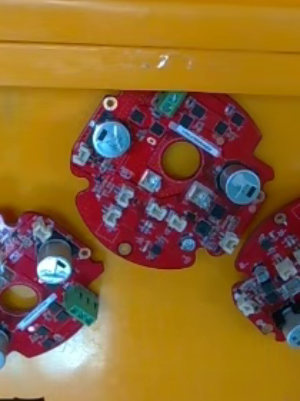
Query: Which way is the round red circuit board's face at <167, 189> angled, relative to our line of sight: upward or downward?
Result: Downward.
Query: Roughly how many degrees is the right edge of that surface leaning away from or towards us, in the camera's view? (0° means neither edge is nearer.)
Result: 8° away from us.
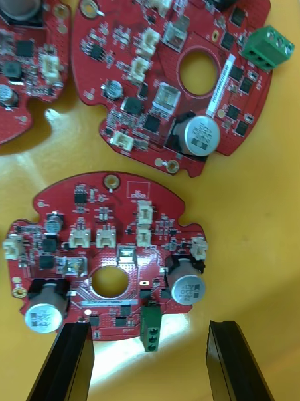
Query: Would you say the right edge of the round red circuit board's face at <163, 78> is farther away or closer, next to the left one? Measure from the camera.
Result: Farther away.
